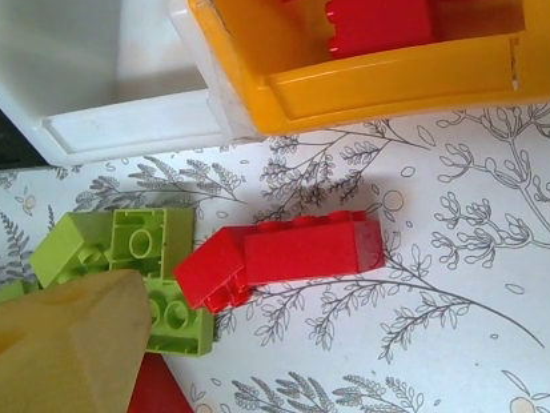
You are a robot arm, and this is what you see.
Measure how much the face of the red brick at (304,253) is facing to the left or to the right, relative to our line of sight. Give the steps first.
Normal (right, down, forward): (-0.48, 0.01, -0.88)
Result: 26 deg to the left
